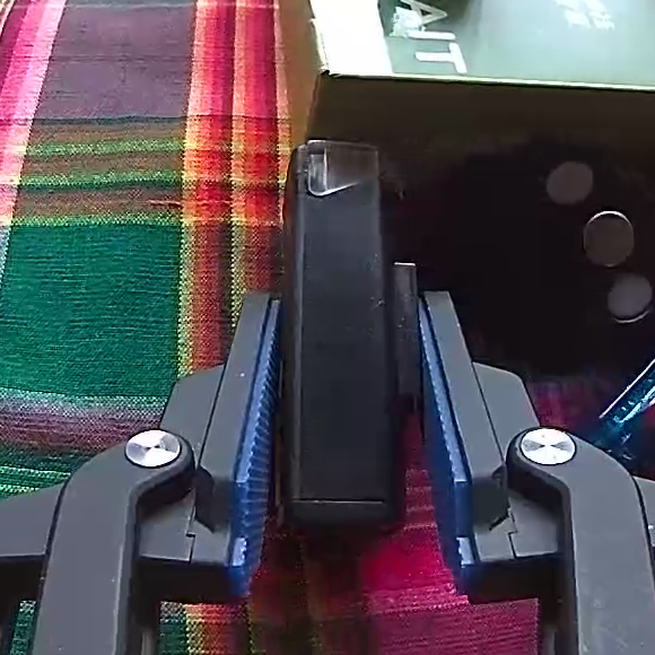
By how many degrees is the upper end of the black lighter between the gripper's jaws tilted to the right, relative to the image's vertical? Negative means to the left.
-1

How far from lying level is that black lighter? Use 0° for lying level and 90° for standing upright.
3 degrees.

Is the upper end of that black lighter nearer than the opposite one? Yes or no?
No.

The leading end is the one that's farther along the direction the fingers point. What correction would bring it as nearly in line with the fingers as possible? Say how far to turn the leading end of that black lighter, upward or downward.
Turn it 39 degrees downward.

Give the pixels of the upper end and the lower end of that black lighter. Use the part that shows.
<338, 142> and <343, 527>

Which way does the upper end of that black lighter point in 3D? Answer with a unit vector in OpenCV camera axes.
[0.00, -0.94, 0.33]

